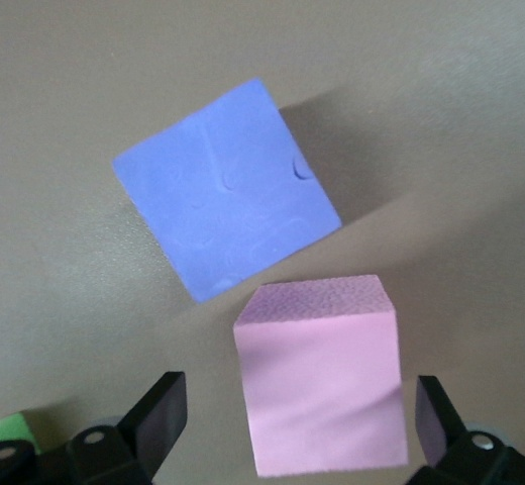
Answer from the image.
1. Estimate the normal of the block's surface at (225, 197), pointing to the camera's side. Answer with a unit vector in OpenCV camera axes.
[-0.16, 0.13, -0.98]
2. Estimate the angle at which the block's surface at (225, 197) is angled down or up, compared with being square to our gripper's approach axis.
3 degrees down
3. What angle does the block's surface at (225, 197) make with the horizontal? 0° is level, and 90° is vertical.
1 degree
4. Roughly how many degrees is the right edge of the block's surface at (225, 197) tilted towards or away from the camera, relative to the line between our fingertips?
0 degrees
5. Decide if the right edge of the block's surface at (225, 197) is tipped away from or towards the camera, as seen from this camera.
towards the camera
